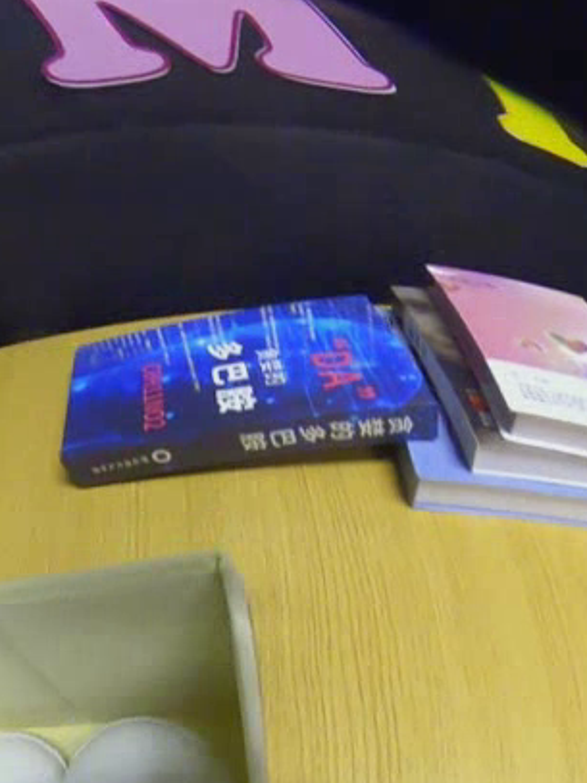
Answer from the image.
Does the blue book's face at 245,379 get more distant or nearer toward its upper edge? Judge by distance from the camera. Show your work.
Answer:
Normal (right, down, forward): (-0.18, -0.77, -0.62)
Result: more distant
